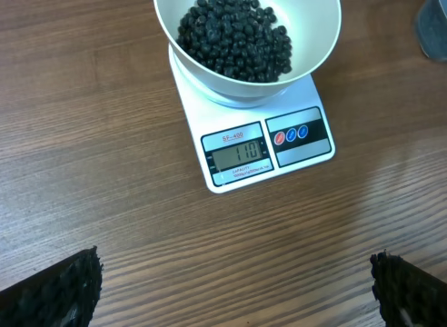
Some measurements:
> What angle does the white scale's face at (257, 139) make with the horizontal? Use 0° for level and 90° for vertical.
6°
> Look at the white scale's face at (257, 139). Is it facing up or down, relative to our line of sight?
up
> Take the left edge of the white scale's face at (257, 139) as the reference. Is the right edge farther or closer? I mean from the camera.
farther
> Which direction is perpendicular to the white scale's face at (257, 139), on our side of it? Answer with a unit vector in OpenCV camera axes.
x=0.14, y=-0.10, z=-0.98
